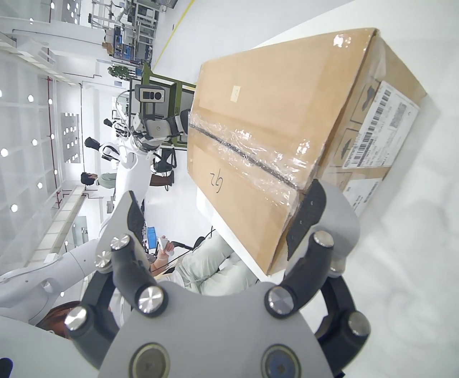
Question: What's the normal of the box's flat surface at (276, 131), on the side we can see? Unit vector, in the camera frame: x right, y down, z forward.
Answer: (-0.84, 0.07, -0.55)

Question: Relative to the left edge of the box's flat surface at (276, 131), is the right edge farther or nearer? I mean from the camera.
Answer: nearer

